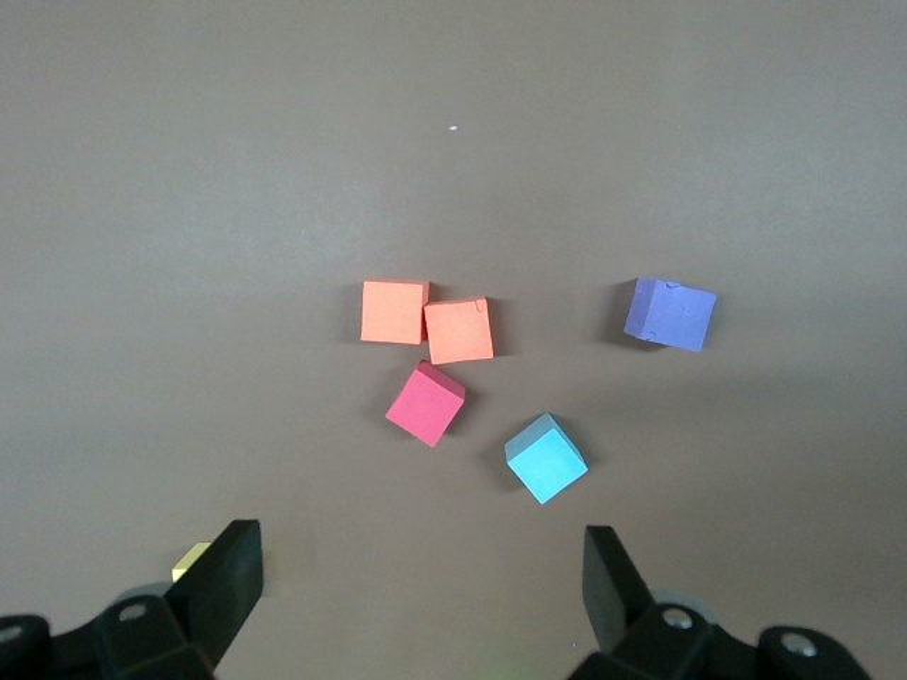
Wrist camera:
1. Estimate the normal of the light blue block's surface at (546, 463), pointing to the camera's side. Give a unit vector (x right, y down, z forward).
x=-0.05, y=0.12, z=-0.99
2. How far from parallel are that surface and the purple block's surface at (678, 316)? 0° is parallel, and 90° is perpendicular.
1 deg
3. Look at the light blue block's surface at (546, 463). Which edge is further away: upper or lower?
lower
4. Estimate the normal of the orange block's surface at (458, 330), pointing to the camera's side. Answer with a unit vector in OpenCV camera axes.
x=-0.04, y=0.14, z=-0.99
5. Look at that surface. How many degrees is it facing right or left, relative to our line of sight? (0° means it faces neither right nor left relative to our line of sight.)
left by 2 deg
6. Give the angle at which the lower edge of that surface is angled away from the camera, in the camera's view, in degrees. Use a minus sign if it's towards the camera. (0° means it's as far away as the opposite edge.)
7
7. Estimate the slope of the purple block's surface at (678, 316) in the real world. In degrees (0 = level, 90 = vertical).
0 deg
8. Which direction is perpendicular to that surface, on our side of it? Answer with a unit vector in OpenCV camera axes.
x=-0.04, y=0.13, z=-0.99
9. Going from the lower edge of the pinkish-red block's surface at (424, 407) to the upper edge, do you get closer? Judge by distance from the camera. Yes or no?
yes
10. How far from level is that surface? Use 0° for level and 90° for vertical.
1 deg
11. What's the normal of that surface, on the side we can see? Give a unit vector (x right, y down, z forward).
x=-0.04, y=0.13, z=-0.99
